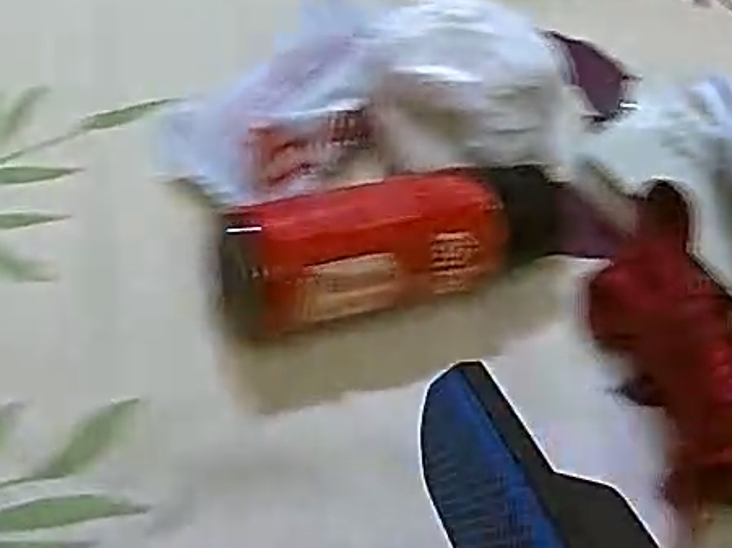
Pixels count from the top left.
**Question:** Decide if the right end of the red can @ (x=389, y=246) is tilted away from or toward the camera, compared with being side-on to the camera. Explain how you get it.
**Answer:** Ends: right (x=559, y=205); left (x=217, y=283)
Axis, left to right (right, down, forward): (0.85, -0.19, 0.49)
Result: Away.

